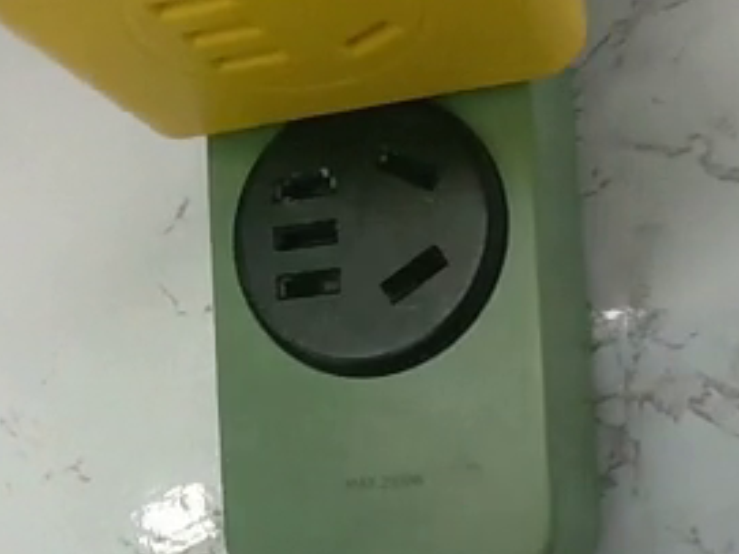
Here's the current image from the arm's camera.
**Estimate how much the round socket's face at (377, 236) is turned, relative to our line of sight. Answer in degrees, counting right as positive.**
-20

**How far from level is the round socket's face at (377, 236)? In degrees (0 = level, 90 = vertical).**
1°.

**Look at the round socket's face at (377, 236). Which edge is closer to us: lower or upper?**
The lower edge.

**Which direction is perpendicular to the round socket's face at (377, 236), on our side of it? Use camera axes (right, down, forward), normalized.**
x=-0.34, y=-0.25, z=-0.91

